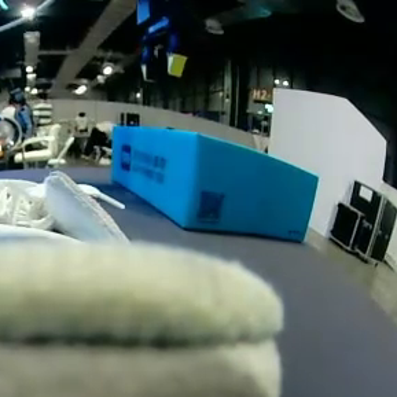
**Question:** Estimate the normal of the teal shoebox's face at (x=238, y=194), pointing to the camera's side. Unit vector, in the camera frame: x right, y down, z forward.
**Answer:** [0.53, 0.27, -0.81]

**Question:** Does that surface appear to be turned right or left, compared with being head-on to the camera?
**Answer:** Right

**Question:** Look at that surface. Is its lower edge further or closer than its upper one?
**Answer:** Further

